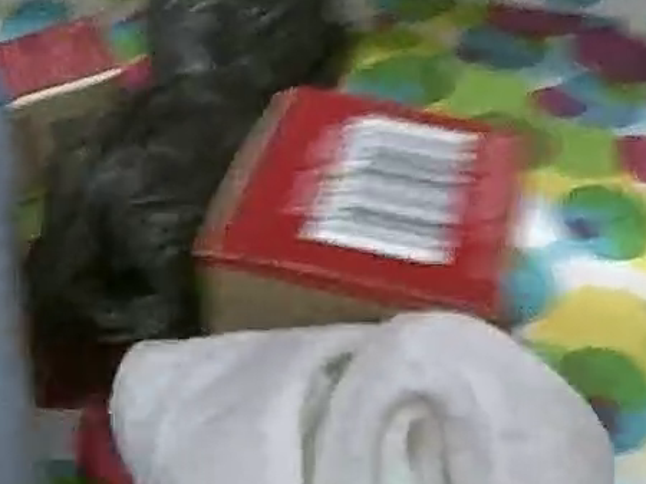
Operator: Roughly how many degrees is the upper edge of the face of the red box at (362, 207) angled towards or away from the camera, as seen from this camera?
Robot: 45° away from the camera
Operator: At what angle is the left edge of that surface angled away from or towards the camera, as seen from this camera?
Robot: 3° towards the camera
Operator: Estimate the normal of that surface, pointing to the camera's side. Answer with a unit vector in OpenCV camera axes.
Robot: (0.01, -0.68, -0.73)
